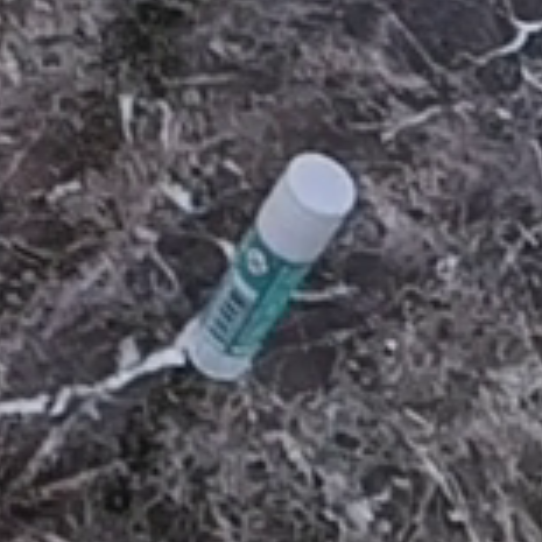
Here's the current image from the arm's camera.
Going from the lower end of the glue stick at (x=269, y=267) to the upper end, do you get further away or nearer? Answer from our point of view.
nearer

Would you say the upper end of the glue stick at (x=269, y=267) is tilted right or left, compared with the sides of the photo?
right

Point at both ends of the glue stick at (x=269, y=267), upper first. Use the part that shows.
(x=337, y=162) and (x=206, y=375)

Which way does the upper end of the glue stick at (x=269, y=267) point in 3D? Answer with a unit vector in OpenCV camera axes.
(0.40, -0.61, -0.68)

